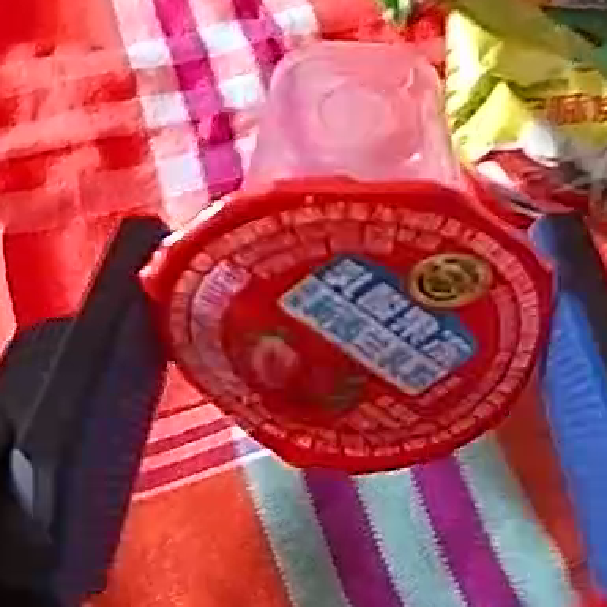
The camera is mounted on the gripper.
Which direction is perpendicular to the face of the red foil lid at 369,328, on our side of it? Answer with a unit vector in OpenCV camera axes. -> [0.00, 0.62, -0.78]
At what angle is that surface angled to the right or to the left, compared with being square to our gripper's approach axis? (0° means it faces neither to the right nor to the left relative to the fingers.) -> 2 deg to the right.
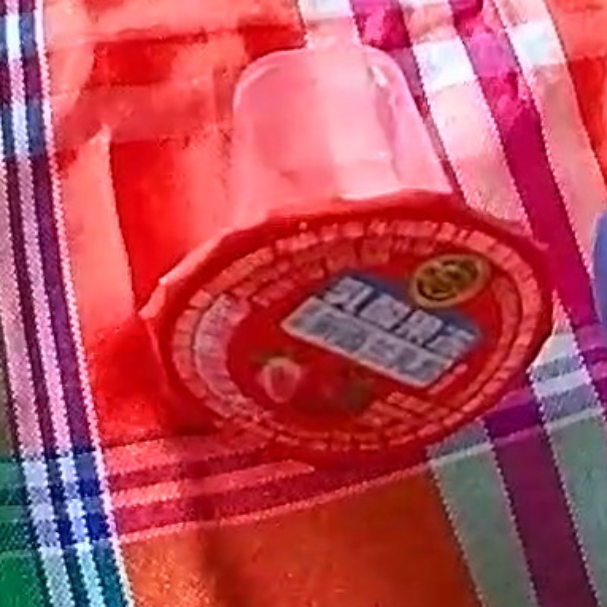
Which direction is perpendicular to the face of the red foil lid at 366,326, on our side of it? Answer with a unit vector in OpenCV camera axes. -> [0.11, 0.74, -0.67]
